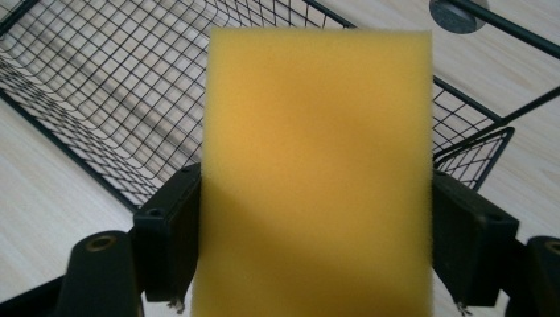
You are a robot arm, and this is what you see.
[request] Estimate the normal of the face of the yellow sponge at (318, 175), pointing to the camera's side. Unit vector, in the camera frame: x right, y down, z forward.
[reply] x=-0.02, y=-0.06, z=-1.00
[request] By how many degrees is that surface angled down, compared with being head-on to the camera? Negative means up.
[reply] 0
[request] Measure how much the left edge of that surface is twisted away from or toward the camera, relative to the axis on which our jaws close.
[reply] 2 degrees away
